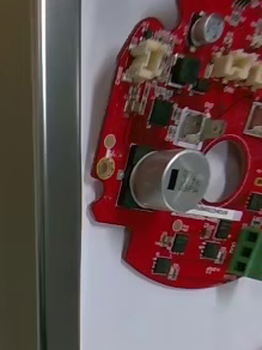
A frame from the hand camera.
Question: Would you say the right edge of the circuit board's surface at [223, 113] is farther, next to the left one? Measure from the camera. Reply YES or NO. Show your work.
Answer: Normal (right, down, forward): (0.57, 0.02, -0.82)
Result: YES

